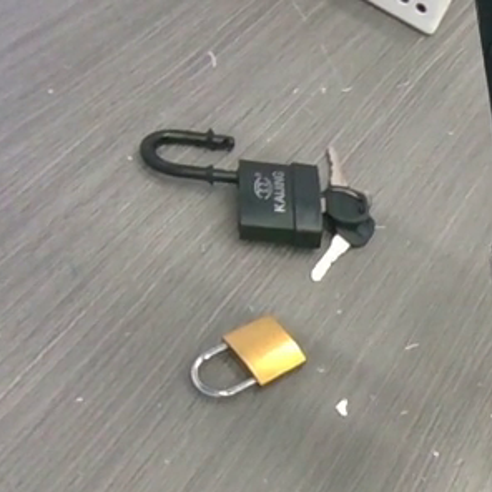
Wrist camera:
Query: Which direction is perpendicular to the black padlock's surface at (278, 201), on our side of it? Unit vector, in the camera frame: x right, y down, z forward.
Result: (-0.02, -0.53, -0.85)
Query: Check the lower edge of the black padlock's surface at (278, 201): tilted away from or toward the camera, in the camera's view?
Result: toward the camera
